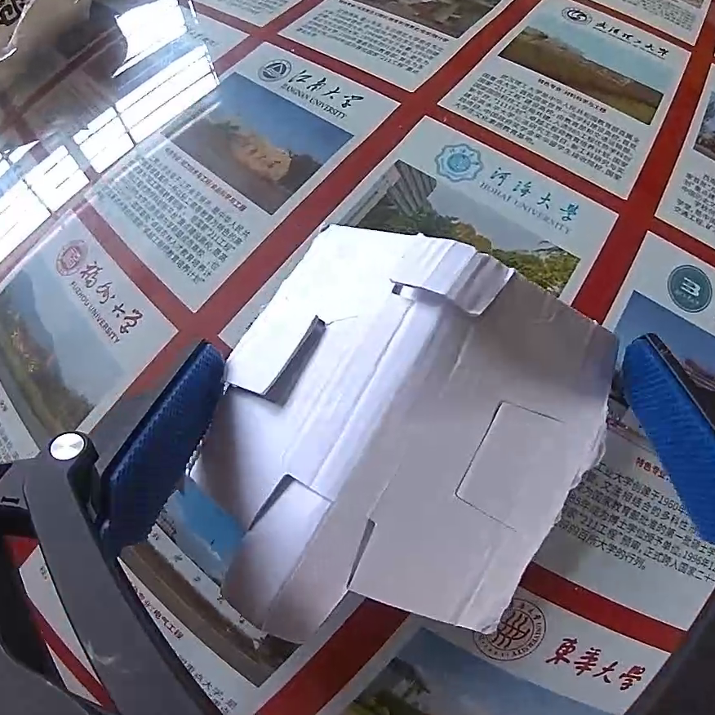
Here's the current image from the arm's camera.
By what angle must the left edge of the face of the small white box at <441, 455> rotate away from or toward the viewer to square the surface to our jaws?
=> turn it away from the viewer by 18°
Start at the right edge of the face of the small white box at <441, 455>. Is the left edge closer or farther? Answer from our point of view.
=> closer
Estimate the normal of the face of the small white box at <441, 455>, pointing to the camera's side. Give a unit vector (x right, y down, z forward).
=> [0.19, -0.05, -0.98]
